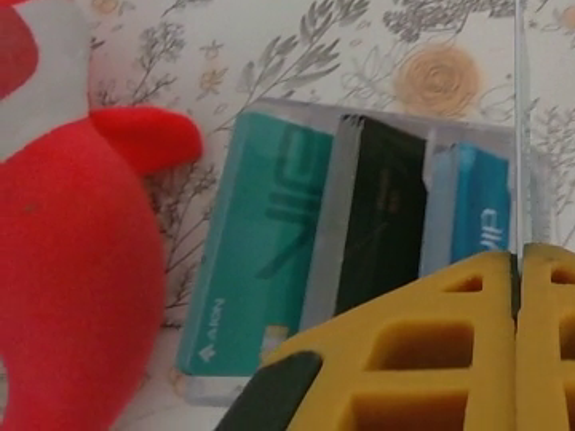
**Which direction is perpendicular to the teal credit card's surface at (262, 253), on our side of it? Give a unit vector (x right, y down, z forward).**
[0.41, -0.09, -0.91]

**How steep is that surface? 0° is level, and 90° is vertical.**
41 degrees

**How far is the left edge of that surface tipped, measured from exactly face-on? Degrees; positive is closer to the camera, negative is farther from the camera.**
22

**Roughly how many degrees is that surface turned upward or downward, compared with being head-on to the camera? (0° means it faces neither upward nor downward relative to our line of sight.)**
Upward by 3 degrees

